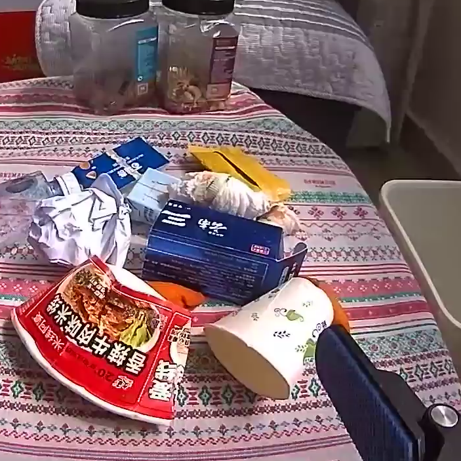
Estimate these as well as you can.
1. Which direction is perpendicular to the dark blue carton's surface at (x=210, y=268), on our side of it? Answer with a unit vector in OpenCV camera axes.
(-0.16, 0.54, -0.83)
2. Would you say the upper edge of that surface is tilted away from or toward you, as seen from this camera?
Toward
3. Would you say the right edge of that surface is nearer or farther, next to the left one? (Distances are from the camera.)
Nearer
